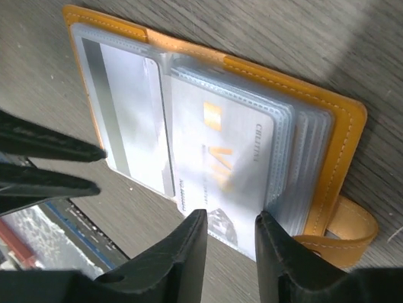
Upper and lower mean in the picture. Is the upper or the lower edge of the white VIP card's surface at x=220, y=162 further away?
lower
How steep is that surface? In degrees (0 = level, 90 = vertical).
1°
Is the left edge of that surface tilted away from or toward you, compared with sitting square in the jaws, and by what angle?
37° away
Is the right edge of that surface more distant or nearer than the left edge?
nearer
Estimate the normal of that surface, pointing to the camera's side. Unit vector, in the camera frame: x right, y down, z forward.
[-0.66, 0.47, -0.59]
